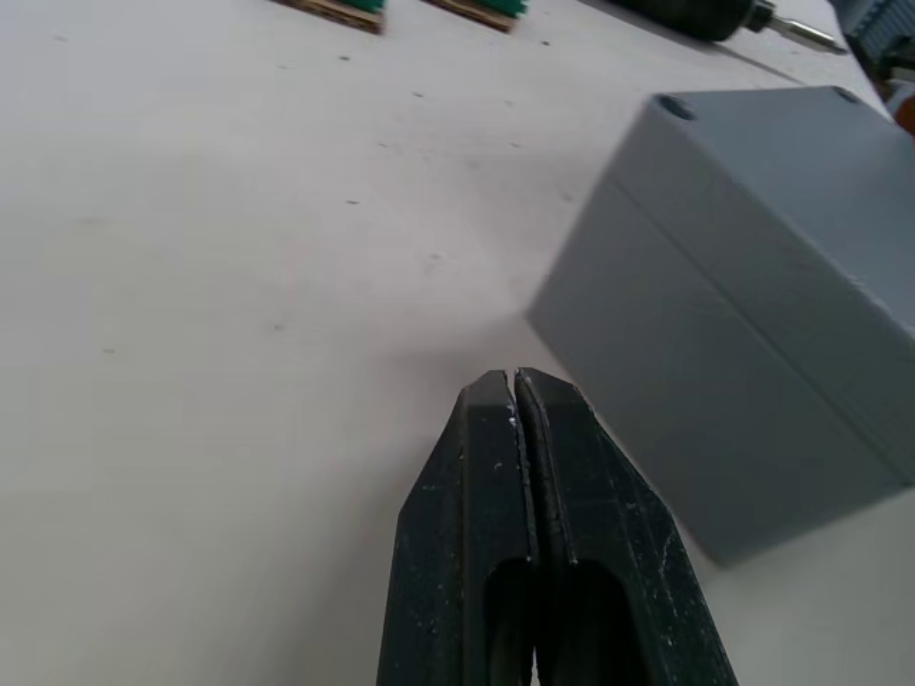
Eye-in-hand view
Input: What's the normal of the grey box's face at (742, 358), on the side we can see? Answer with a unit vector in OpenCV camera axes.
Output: x=-0.79, y=0.26, z=-0.56
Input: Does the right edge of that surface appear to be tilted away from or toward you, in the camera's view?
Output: Toward me.
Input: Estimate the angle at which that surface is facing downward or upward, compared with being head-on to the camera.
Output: 18° downward.
